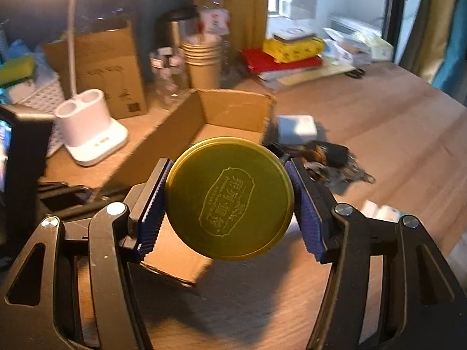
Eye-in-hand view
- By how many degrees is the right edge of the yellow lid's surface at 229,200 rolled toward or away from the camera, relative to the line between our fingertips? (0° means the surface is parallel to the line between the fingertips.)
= Toward by 2 degrees
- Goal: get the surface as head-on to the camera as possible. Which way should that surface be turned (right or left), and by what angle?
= Turn it right by 2 degrees
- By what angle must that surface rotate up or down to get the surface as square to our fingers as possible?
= Turn it down by 26 degrees
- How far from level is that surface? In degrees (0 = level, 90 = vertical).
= 47 degrees
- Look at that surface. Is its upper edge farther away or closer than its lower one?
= Closer
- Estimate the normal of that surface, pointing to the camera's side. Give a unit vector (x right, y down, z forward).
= [-0.02, 0.13, -0.99]
